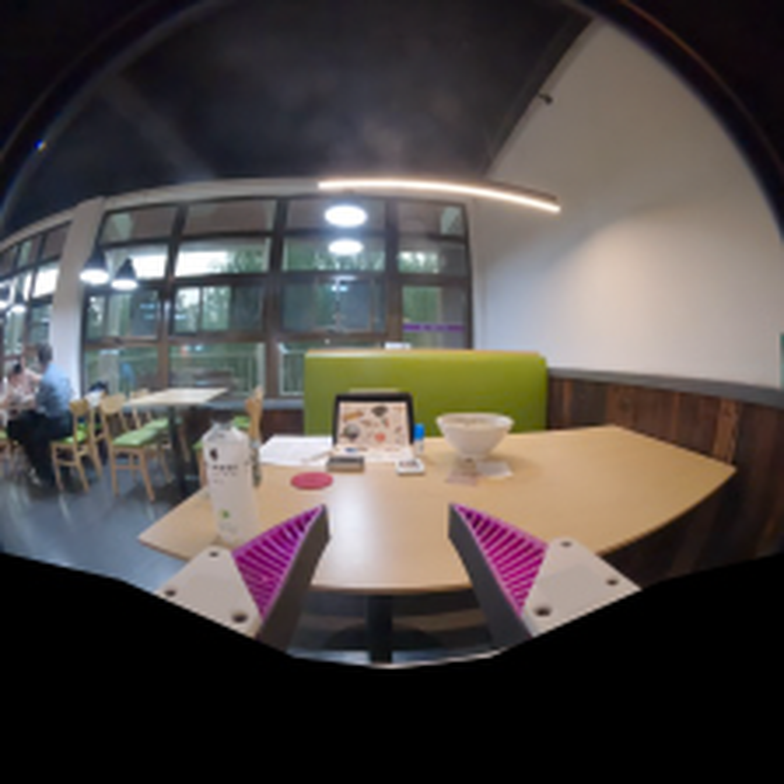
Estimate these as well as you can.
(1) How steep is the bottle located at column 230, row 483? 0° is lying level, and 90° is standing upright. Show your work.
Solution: Ends: upper column 225, row 421; lower column 240, row 543
Axis, lower to upper (right, down, forward): (0.02, -1.00, -0.05)
Up: (0.00, -0.99, -0.13)
Result: 85 degrees
